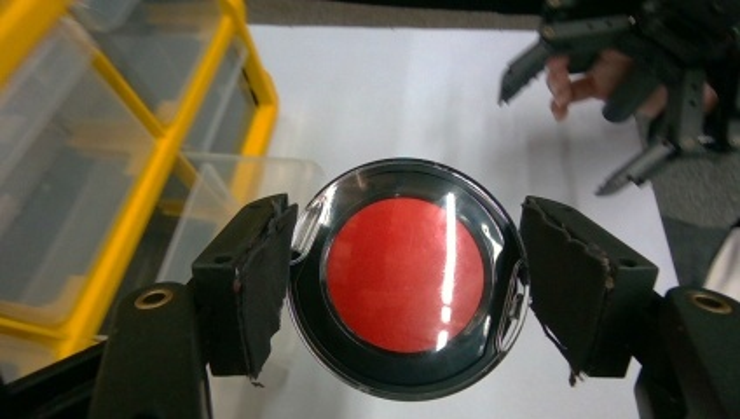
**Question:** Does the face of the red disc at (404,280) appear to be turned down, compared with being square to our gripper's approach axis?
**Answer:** nope

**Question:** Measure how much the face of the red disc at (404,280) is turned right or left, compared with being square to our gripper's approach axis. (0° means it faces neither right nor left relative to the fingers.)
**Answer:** 1° left

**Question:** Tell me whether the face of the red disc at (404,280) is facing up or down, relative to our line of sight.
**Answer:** up

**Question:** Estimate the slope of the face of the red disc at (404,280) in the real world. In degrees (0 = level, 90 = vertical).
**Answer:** 7°

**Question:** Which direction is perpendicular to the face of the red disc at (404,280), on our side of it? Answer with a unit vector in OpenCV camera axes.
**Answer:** (-0.01, -0.38, -0.92)

